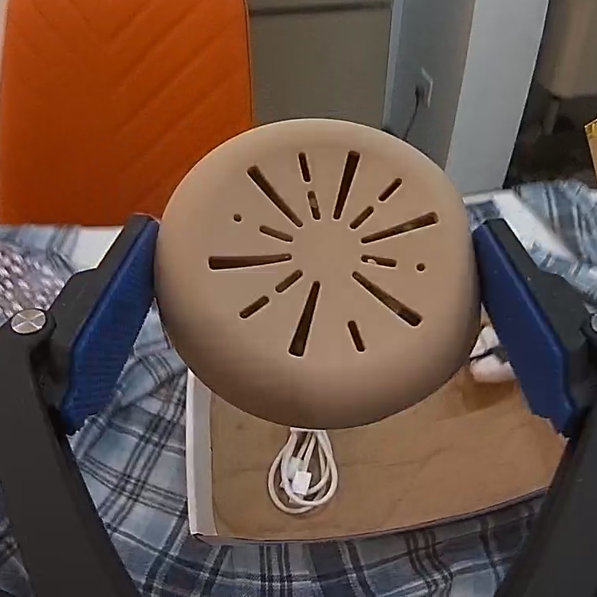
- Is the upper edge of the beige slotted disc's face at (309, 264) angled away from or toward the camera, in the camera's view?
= away
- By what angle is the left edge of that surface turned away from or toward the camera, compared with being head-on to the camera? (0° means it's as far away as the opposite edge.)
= toward by 4 deg
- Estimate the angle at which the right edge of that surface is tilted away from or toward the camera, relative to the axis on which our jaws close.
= away by 3 deg
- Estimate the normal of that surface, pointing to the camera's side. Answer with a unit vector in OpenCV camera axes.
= x=0.04, y=-0.32, z=-0.95
